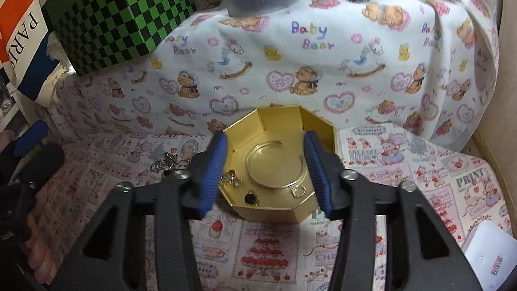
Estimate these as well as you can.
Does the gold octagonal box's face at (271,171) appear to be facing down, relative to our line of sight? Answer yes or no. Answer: No
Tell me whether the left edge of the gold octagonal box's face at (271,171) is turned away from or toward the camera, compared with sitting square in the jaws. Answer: Away
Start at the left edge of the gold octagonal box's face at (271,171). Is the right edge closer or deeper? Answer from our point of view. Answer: Closer
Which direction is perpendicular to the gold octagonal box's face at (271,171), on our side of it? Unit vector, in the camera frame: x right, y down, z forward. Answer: (-0.23, -0.60, -0.77)
